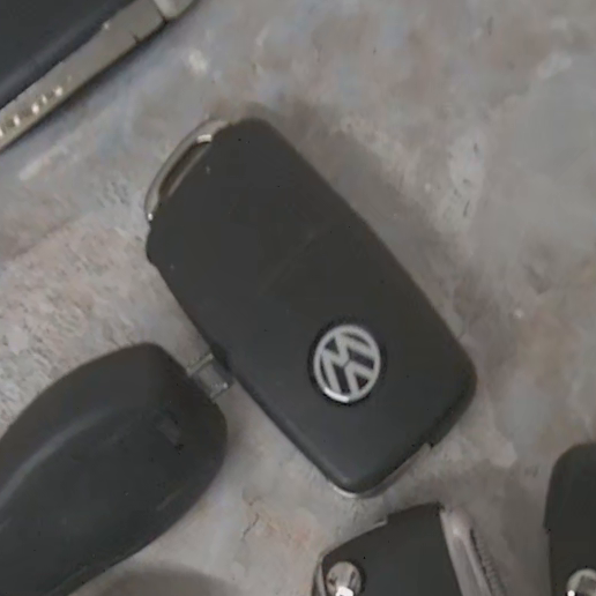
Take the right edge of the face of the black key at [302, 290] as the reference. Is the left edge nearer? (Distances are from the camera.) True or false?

false

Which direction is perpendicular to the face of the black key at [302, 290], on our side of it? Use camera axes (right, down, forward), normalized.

[-0.25, -0.30, -0.92]

